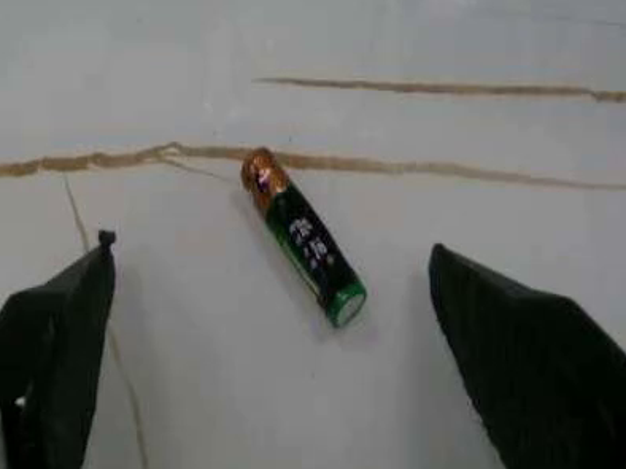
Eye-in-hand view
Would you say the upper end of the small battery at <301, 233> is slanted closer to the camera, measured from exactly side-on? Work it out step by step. Ends: upper <249, 153>; lower <354, 315>
Axis, lower to upper (right, down, forward): [-0.58, -0.65, 0.49]
Result: No.
